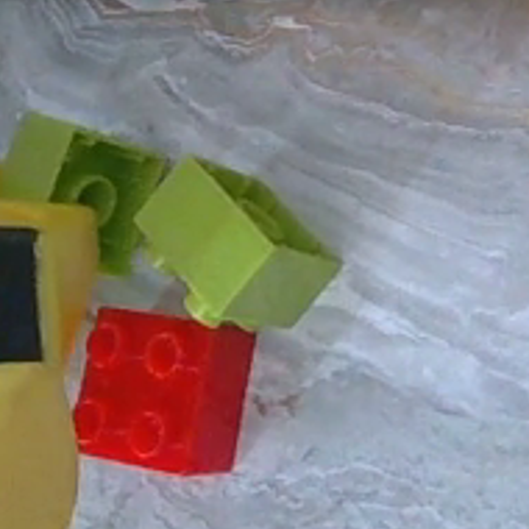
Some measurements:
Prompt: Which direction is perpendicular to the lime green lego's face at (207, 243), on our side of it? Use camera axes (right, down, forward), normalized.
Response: x=-0.49, y=-0.12, z=-0.86

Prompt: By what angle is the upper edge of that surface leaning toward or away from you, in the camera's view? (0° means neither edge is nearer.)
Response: Away from me by 9 degrees.

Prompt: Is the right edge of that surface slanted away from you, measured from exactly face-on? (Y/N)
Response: N

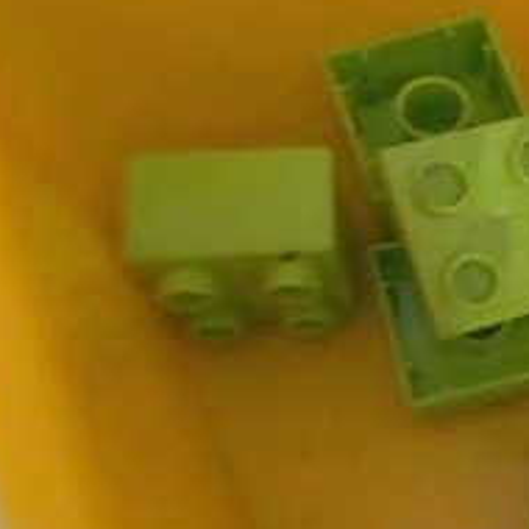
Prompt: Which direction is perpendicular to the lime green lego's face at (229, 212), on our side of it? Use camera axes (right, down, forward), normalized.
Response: x=-0.20, y=-0.39, z=-0.90

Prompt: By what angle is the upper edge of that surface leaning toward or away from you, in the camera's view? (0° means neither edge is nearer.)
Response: Away from me by 26 degrees.

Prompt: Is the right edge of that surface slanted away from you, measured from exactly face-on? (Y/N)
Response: N

